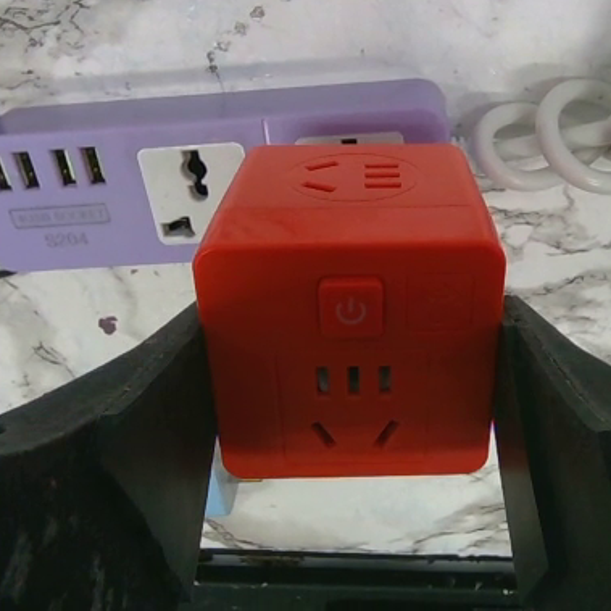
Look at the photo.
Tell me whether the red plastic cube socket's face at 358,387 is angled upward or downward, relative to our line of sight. down
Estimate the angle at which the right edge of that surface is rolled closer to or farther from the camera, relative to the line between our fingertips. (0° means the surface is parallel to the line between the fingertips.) farther by 4 degrees
